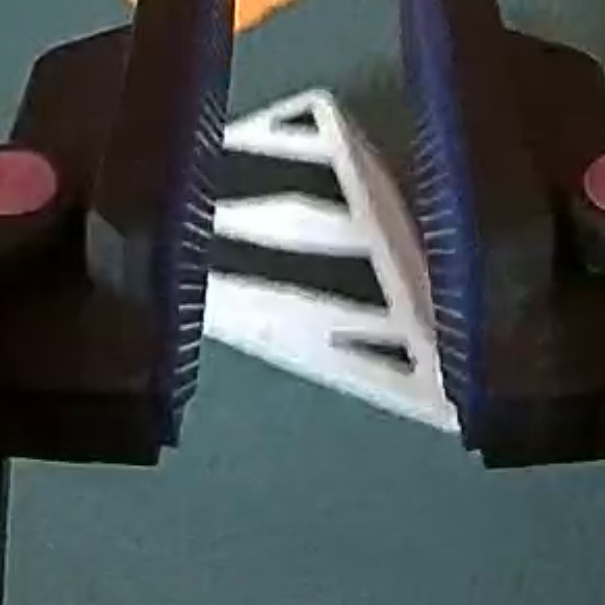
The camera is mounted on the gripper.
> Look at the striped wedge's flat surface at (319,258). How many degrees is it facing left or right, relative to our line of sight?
left by 14 degrees
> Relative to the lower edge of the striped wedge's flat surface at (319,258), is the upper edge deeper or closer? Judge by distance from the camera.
deeper
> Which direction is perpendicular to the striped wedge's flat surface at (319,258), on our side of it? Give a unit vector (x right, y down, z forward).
[-0.24, -0.13, -0.96]
